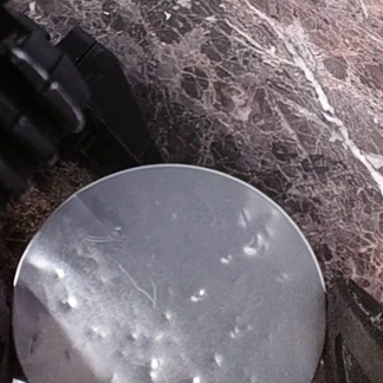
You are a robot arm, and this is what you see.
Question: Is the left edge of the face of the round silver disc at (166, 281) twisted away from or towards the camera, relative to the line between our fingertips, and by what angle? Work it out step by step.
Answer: Normal (right, down, forward): x=0.07, y=-0.31, z=-0.95
Line between the fingertips: x=1.00, y=-0.01, z=0.05
Result: 1° towards

